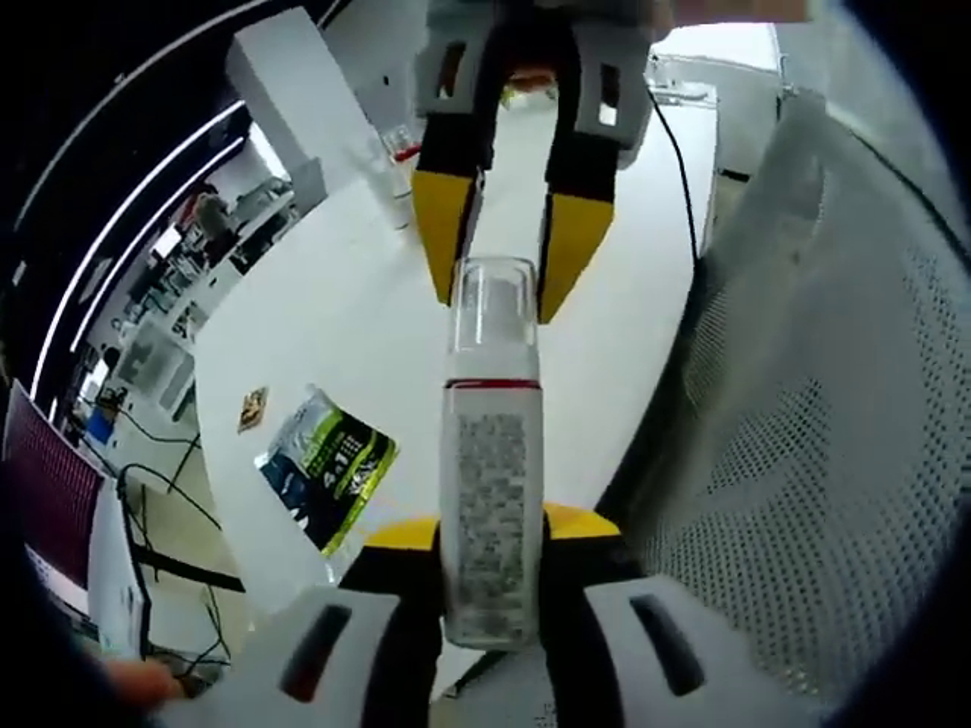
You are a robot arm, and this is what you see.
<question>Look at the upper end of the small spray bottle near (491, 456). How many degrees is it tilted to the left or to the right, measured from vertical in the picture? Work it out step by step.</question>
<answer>Ends: upper (496, 258); lower (485, 649)
Result: right by 2 degrees</answer>
